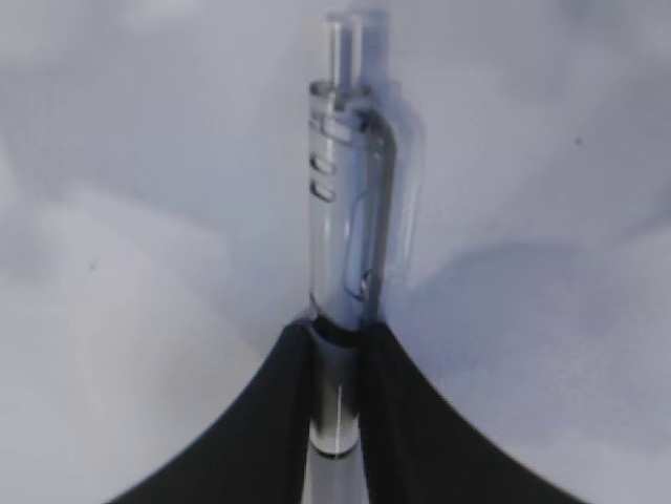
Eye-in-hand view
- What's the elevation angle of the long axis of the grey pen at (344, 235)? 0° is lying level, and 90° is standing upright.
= 6 degrees
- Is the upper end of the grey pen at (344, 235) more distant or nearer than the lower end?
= nearer
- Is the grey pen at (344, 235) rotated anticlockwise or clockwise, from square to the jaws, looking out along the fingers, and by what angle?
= clockwise by 1 degree
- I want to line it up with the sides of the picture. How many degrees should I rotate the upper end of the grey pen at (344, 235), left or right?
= turn it left by 2 degrees
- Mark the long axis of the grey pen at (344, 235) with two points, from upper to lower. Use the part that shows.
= (352, 15) and (335, 456)
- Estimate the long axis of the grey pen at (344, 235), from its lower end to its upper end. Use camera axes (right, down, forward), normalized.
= [0.03, -0.91, -0.41]
